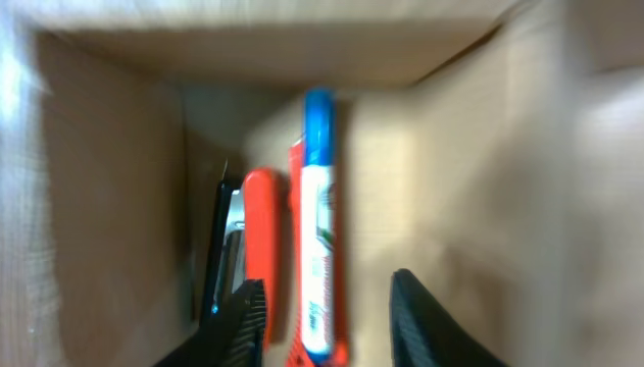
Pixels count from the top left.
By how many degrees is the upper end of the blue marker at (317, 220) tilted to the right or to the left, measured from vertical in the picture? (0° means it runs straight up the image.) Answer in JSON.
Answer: {"direction": "none", "degrees": 0}
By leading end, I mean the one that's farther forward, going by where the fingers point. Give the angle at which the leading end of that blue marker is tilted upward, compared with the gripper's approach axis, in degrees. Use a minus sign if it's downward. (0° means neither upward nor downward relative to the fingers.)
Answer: 66
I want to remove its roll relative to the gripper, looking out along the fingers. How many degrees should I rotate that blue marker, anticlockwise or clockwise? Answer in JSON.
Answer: {"turn": "none", "degrees": 0}
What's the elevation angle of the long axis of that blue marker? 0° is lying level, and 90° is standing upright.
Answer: 5 deg
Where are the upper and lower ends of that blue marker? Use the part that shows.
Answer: (318, 89) and (316, 364)
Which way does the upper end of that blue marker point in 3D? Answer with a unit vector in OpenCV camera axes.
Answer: x=0.01, y=-1.00, z=-0.02
